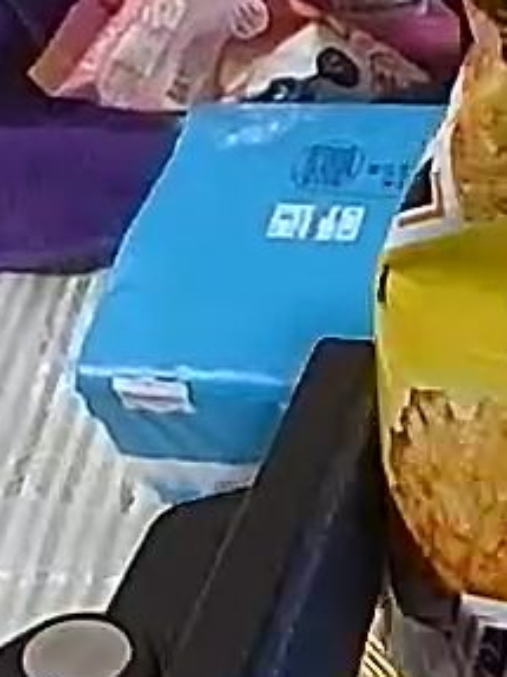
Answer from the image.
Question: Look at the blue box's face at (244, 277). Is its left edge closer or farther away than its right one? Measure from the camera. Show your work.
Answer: Normal (right, down, forward): (-0.34, -0.55, -0.76)
Result: Farther away.

